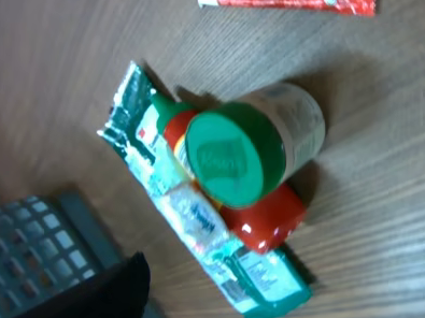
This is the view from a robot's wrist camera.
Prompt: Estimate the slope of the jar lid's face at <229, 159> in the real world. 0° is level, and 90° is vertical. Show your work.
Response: Normal (right, down, forward): (-0.69, 0.39, -0.61)
Up: (-0.70, 0.39, -0.60)
Result: 0 degrees

